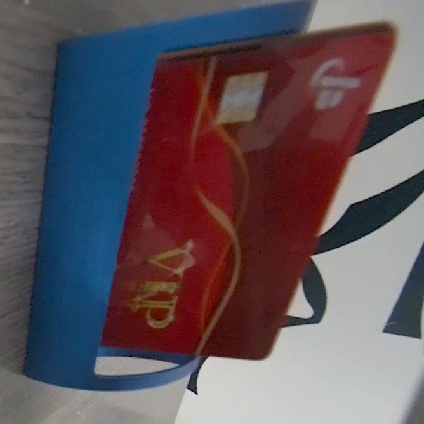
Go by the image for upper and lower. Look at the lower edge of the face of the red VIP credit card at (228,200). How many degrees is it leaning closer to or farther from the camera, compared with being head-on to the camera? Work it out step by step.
Normal (right, down, forward): (0.26, 0.20, -0.95)
Result: farther from the camera by 11 degrees
